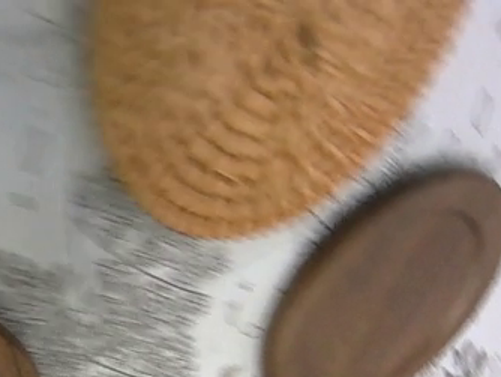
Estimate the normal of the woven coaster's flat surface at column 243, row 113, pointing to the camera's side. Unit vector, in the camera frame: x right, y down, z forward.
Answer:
[0.62, 0.36, -0.70]
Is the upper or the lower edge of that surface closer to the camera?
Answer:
the upper edge
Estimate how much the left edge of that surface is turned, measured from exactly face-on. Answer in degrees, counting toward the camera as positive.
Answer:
40
